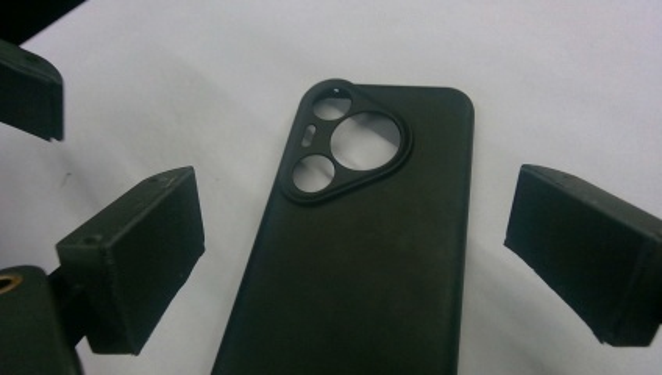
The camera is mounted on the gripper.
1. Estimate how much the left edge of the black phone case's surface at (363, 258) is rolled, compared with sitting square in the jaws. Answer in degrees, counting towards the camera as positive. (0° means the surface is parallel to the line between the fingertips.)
-13
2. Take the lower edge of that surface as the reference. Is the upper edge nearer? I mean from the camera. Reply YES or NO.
NO
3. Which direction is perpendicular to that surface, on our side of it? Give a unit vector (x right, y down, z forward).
x=-0.21, y=-0.46, z=-0.86
